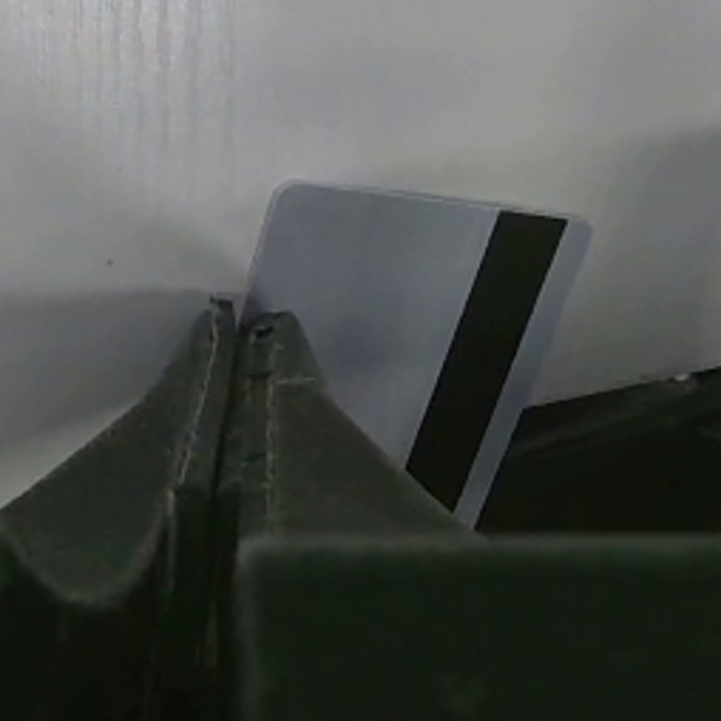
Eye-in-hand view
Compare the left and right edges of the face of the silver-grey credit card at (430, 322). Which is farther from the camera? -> The right edge.
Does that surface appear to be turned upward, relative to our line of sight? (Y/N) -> N
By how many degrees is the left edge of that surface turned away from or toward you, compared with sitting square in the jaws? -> Toward me by 22 degrees.
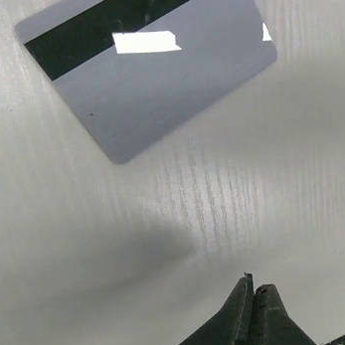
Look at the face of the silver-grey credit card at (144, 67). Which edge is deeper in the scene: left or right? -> The right edge.
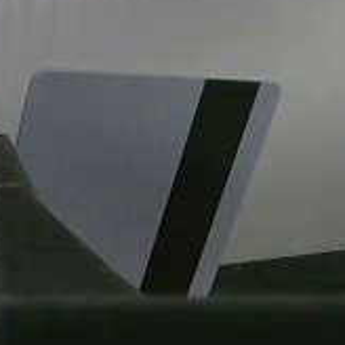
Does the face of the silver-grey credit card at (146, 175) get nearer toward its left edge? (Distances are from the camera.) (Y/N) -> Y
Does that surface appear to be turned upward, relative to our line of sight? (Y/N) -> N
